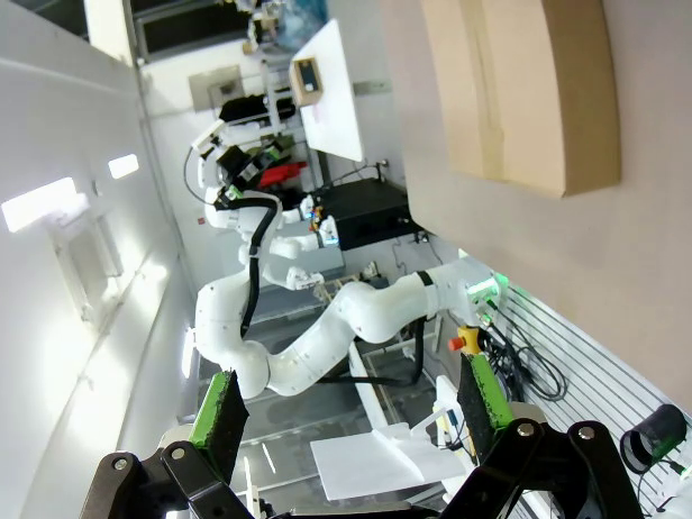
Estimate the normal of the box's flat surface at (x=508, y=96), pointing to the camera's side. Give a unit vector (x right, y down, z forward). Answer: x=-0.95, y=0.26, z=-0.19
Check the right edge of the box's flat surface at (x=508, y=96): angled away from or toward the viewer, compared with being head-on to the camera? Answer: Toward the viewer
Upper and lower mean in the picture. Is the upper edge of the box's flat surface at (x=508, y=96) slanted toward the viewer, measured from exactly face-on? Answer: Yes
